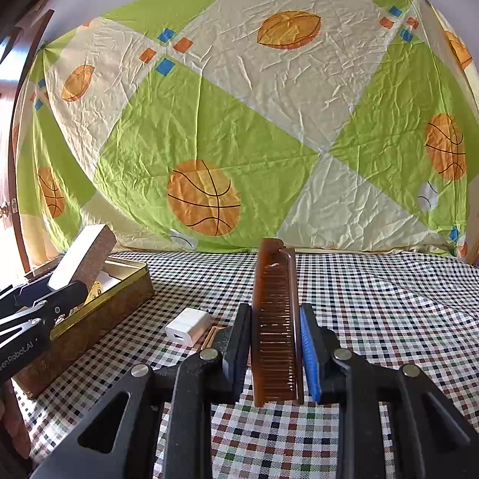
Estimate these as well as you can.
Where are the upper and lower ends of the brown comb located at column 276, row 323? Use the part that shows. column 274, row 238 and column 277, row 407
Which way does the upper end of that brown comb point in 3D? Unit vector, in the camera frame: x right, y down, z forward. (0.09, -0.74, 0.66)
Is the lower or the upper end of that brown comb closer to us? the lower end
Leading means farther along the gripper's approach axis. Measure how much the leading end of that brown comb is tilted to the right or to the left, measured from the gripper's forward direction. to the left by 1°
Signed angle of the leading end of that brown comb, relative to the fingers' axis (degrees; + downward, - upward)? -36
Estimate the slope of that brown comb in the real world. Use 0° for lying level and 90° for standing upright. 30°
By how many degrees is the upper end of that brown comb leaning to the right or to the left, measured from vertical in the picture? to the left by 1°
